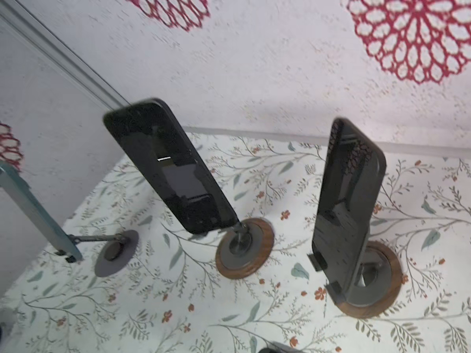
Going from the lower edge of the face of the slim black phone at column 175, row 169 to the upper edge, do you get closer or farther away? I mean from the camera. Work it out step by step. Normal (right, down, forward): [-0.39, 0.44, -0.81]
Result: Closer.
